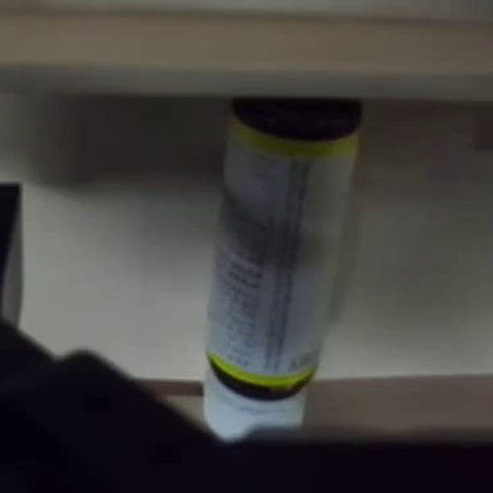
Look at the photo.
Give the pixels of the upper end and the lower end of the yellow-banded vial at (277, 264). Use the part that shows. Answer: (307, 93) and (246, 443)
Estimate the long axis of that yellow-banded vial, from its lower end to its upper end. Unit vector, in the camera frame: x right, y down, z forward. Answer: [0.14, -0.83, -0.54]
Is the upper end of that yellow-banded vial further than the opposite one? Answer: no
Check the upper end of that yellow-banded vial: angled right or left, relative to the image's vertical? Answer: right
